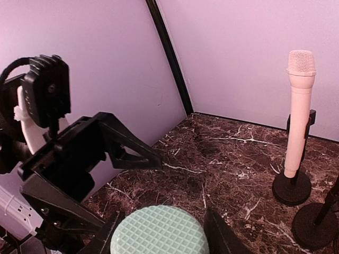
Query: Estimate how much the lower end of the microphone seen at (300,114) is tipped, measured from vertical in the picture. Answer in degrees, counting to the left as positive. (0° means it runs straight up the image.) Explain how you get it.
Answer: Ends: lower (288,178); upper (301,50)
Result: 6
